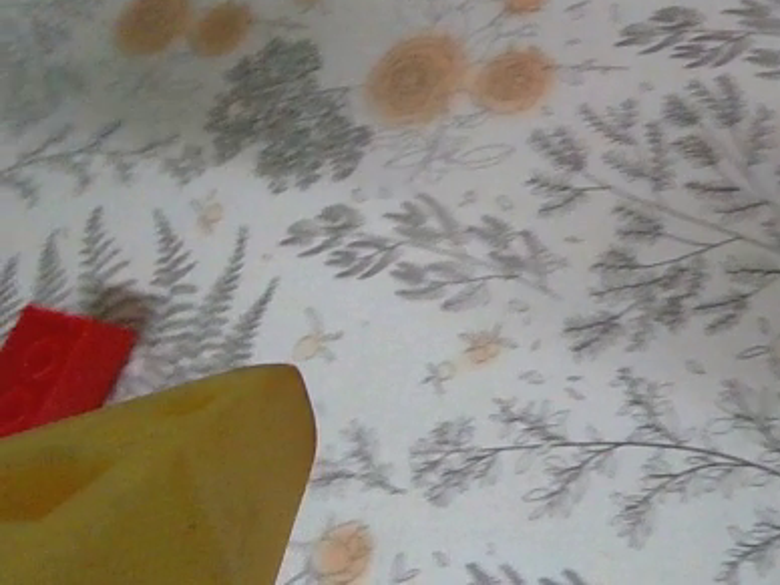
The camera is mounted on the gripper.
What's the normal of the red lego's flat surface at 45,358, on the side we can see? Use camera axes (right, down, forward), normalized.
(-0.46, -0.19, -0.87)
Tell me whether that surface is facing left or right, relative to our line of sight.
left
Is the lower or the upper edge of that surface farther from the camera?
upper
